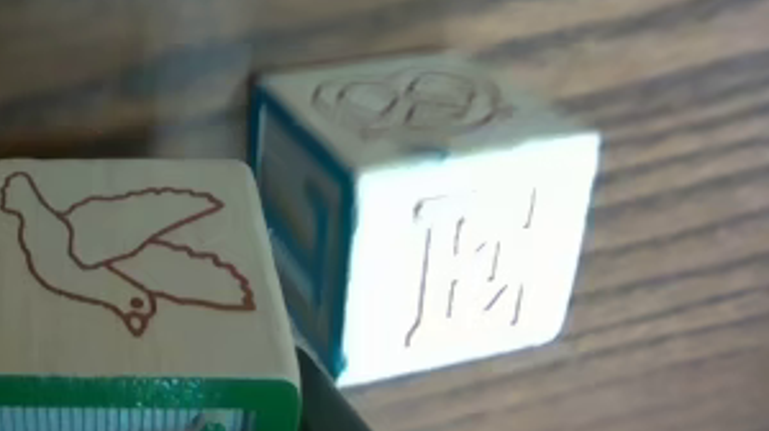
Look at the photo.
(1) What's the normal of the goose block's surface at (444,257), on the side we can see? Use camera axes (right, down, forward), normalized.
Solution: [0.49, 0.46, -0.74]
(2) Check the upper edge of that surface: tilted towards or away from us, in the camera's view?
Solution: towards
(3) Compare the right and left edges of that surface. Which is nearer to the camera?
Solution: the left edge
